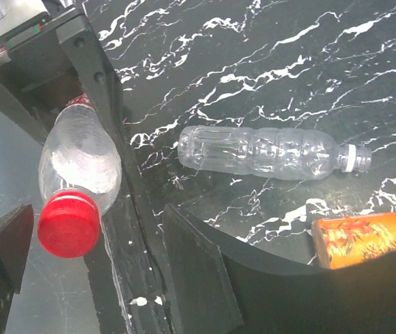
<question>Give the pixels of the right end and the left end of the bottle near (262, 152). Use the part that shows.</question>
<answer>(371, 160) and (177, 146)</answer>
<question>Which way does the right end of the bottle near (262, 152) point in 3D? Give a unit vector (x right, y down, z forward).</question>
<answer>[0.97, 0.10, -0.24]</answer>
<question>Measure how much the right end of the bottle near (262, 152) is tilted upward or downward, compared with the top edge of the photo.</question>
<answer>4° down</answer>
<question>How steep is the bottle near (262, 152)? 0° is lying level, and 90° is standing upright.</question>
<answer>3°</answer>
